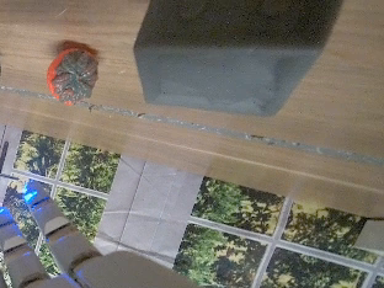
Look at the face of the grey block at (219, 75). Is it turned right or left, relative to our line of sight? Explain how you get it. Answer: Normal (right, down, forward): [-0.27, 0.92, -0.29]
Result: left
